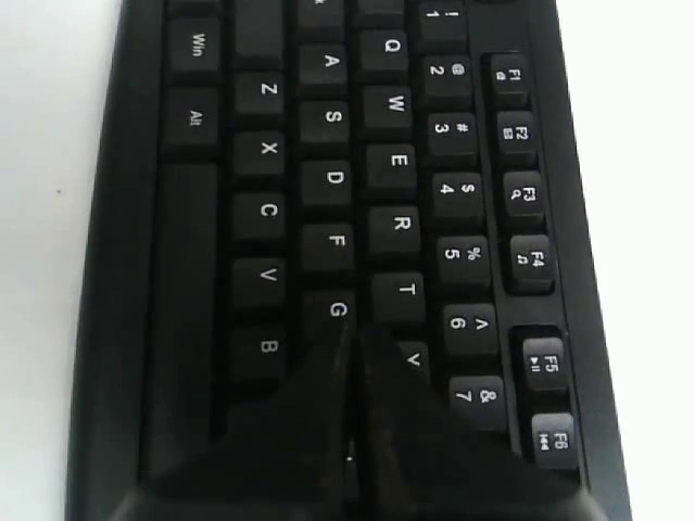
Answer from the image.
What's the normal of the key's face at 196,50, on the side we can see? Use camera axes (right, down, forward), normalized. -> (-0.02, -0.21, -0.98)
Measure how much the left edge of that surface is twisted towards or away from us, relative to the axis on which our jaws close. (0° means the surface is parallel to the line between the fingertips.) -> Away from us by 3 degrees
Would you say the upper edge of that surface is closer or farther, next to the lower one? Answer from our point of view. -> Farther
